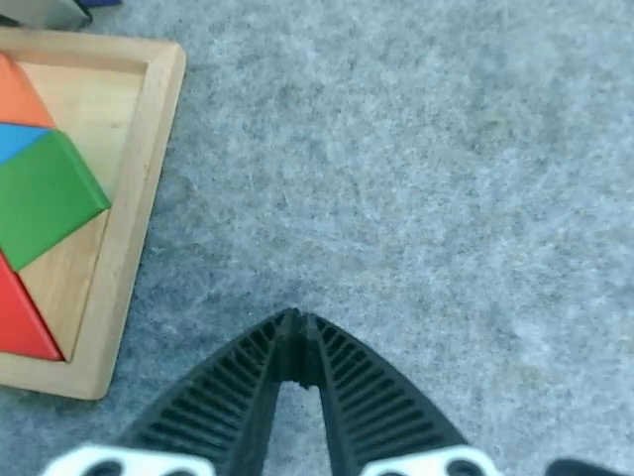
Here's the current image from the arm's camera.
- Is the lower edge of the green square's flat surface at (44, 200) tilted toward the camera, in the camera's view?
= yes
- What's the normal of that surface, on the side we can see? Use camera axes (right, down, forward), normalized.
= (-0.06, -0.19, -0.98)
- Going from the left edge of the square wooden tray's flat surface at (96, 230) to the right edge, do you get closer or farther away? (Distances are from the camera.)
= closer
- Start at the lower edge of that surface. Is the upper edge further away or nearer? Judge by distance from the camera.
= further away
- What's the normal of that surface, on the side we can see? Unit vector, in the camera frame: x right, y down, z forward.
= (-0.09, -0.20, -0.97)
